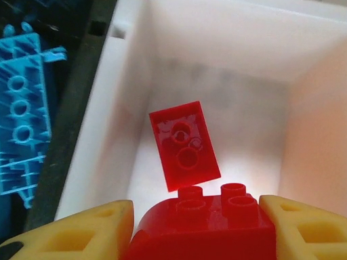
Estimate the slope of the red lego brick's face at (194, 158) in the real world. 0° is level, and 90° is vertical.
1 degree
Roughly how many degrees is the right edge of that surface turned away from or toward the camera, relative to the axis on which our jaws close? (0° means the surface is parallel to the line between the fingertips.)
away from the camera by 4 degrees
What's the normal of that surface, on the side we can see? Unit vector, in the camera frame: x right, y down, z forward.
x=0.00, y=-0.15, z=-0.99
